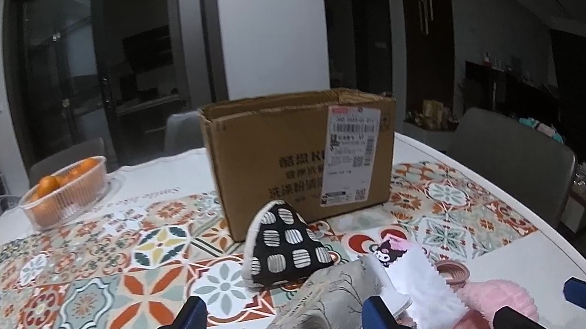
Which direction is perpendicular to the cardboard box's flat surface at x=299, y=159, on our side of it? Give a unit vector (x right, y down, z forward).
(0.37, 0.32, -0.87)
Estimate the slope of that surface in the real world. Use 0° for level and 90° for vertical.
89 degrees.
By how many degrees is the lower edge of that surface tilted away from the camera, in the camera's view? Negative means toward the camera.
19
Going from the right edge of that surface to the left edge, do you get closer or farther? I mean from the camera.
Closer.
